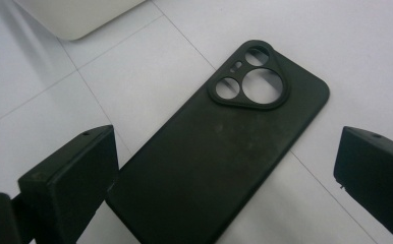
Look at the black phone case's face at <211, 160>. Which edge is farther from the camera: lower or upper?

the upper edge

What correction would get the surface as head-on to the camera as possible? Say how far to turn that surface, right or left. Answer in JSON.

{"turn": "right", "degrees": 3}

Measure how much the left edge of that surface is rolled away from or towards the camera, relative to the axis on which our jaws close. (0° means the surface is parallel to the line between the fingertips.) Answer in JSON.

{"direction": "away", "degrees": 5}

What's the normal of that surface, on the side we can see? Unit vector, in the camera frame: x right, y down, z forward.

[-0.11, -0.32, -0.94]

